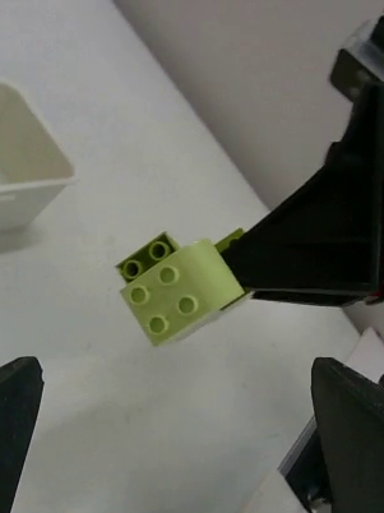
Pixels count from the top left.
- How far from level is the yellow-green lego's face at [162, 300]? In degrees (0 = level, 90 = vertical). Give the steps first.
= Normal (right, down, forward): x=-0.27, y=-0.16, z=-0.95
Up: x=0.64, y=-0.57, z=-0.52
Result: 66 degrees
